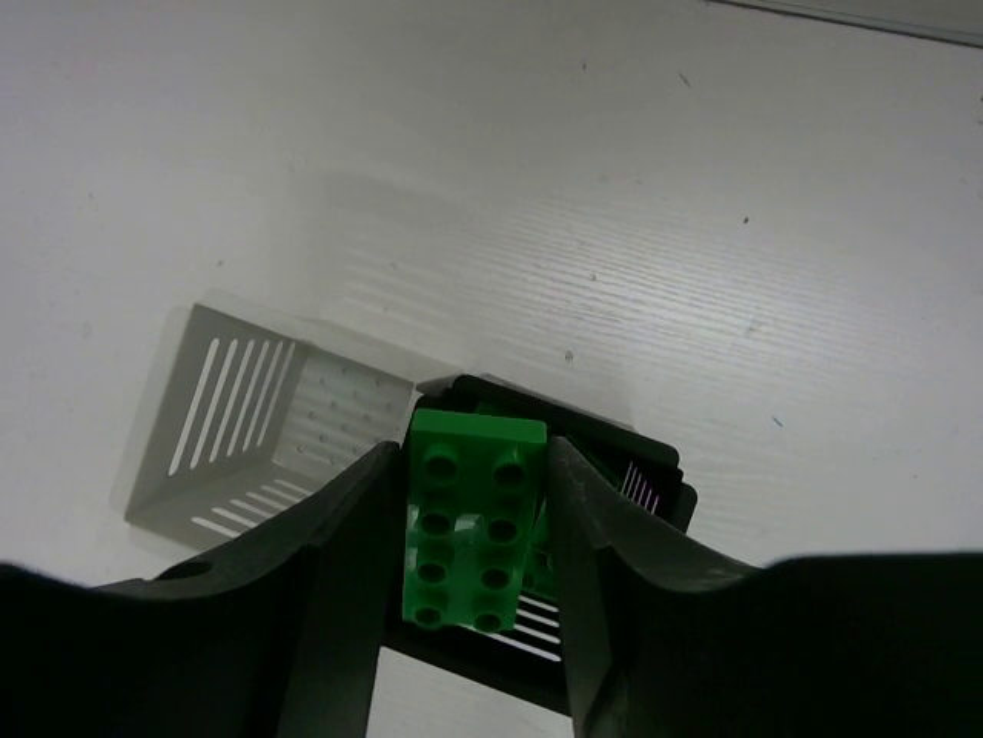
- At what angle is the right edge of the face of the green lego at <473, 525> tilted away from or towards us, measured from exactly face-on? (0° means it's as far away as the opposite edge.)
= 6 deg towards us.
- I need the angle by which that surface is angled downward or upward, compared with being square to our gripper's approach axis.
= 28 deg upward.
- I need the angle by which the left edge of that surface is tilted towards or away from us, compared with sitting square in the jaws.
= 3 deg away from us.
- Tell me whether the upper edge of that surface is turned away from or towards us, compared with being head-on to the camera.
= Towards us.
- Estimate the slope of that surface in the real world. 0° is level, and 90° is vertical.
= 21 deg.
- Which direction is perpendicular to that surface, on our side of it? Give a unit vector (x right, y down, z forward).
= (-0.06, 0.38, -0.92)
